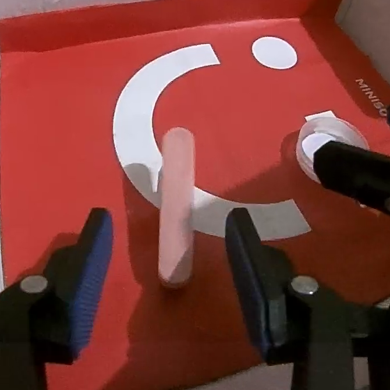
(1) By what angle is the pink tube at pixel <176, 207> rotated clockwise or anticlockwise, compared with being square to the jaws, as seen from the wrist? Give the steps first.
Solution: Ends: upper <180, 127>; lower <172, 287>
Axis, lower to upper (right, down, forward): x=0.03, y=-0.96, z=0.28
Fingers: x=-0.08, y=-0.44, z=0.89
Result: 4 degrees clockwise
